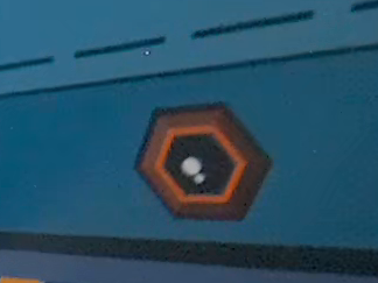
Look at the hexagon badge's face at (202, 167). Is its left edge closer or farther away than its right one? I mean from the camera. Farther away
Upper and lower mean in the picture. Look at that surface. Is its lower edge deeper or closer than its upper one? Deeper
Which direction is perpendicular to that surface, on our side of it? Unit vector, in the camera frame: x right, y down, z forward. x=-0.59, y=0.51, z=-0.62
